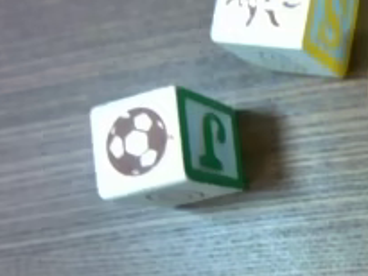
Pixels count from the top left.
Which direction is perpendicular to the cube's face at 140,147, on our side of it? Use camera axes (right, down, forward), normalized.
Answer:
(-0.62, -0.16, -0.76)
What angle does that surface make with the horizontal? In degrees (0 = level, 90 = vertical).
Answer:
2 degrees.
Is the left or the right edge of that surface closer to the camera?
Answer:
Right.
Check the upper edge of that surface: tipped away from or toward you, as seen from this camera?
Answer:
Away.
